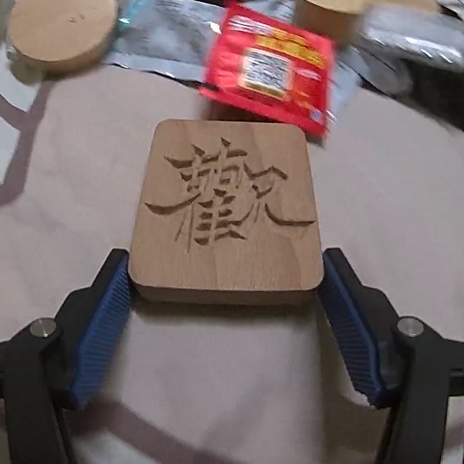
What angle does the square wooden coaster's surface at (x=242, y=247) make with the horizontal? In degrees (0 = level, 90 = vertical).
5 degrees

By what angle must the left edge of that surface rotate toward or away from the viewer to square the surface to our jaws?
turn it 2 degrees away from the viewer

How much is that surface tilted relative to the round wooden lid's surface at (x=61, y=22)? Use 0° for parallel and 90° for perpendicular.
28 degrees

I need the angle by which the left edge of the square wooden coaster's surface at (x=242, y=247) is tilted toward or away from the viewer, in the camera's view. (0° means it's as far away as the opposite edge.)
6 degrees toward

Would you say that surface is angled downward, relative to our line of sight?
no

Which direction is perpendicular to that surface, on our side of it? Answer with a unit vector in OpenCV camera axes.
(0.06, -0.48, -0.87)

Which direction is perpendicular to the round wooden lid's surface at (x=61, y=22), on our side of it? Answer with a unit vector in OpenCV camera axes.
(0.26, -0.04, -0.97)

